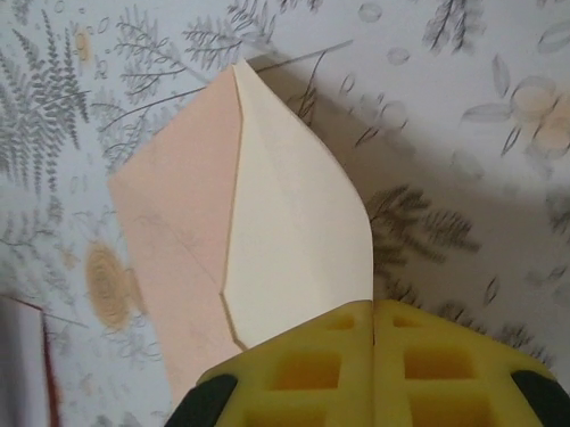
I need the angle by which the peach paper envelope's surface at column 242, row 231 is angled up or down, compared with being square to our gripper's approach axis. 19 degrees up
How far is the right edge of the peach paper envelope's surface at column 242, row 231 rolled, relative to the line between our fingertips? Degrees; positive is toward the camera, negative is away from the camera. 34
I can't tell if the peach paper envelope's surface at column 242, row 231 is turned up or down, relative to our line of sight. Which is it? down
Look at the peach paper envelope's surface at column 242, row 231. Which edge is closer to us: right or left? right
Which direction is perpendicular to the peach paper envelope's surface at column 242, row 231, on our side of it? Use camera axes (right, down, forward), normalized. (-0.70, 0.19, -0.69)
